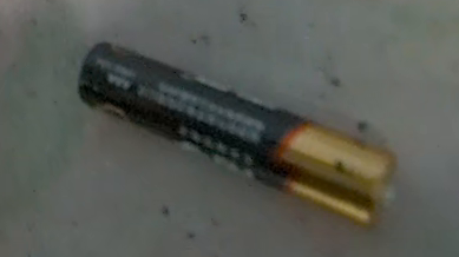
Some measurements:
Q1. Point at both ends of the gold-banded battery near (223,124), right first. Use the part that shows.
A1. (388,198) and (82,62)

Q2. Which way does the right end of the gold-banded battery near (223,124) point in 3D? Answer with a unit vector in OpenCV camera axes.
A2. x=0.90, y=0.36, z=-0.23

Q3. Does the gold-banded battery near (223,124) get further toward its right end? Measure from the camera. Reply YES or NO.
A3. NO

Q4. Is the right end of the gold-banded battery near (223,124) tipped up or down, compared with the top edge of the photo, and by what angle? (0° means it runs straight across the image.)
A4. 24° down

